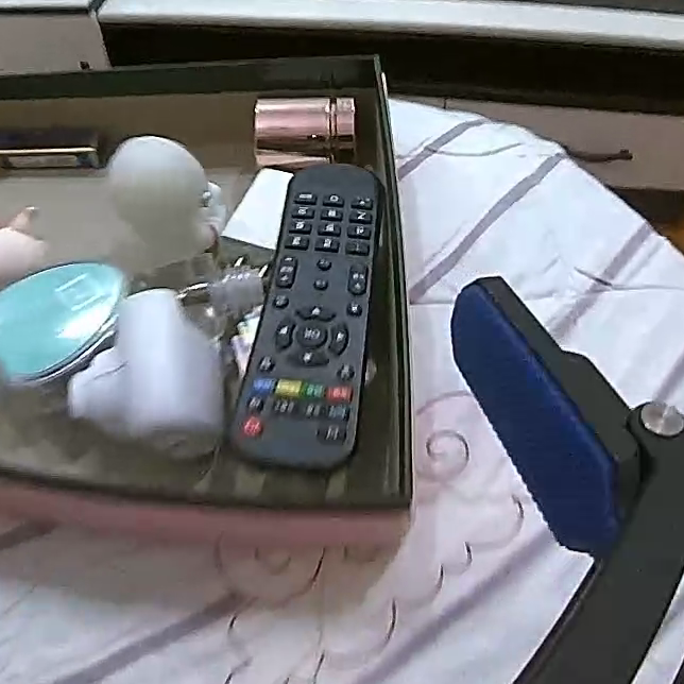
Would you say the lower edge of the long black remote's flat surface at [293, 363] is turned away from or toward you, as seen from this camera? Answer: Toward
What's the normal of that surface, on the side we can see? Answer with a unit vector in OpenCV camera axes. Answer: (0.03, -0.53, -0.85)
